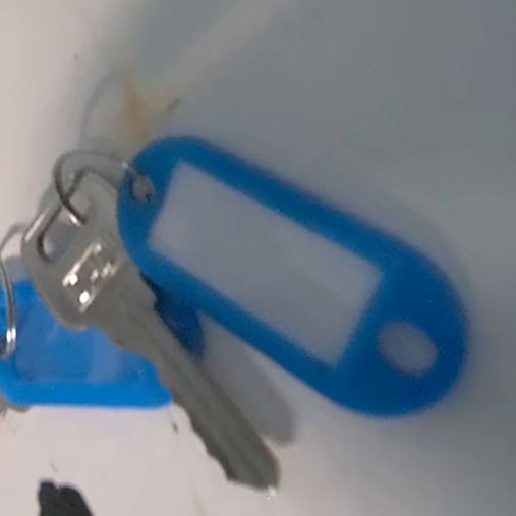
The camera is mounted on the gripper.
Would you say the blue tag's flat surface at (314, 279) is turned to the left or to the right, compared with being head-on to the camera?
Left.

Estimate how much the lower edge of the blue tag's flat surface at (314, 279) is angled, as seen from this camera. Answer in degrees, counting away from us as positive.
15

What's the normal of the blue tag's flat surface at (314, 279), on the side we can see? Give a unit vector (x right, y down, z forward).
x=-0.45, y=0.21, z=-0.87

